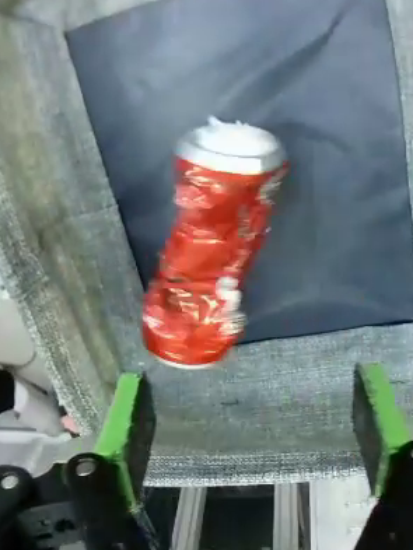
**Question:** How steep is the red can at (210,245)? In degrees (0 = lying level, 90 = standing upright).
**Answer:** 1°

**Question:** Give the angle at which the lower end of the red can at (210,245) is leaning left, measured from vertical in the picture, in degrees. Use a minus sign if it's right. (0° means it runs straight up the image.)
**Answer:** 14

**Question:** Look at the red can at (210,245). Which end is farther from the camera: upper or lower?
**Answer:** Lower

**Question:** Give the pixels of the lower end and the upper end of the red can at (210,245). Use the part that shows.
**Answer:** (181,367) and (240,123)

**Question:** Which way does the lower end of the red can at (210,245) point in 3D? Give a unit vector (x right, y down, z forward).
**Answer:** x=-0.21, y=0.85, z=0.48

